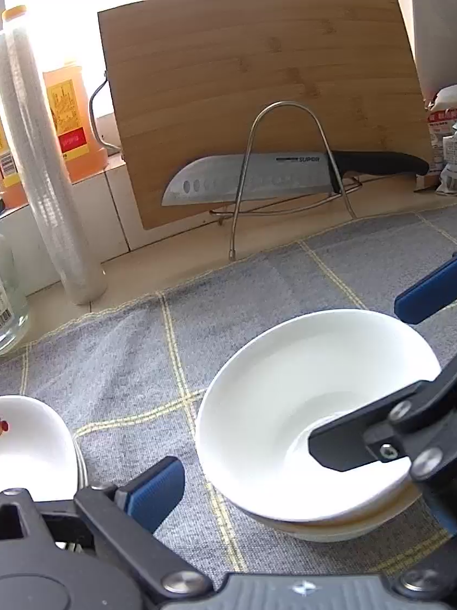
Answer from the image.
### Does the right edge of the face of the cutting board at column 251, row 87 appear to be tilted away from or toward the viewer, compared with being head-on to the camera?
away from the viewer

